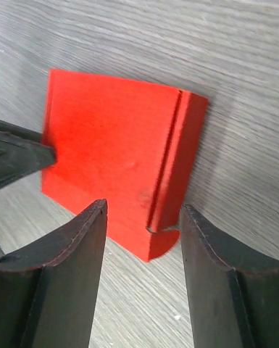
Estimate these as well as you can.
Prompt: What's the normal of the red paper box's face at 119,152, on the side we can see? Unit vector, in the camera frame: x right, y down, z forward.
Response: [-0.65, 0.08, -0.76]

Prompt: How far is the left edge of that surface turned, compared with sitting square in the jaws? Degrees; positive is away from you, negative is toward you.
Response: 39

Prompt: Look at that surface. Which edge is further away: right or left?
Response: the left edge

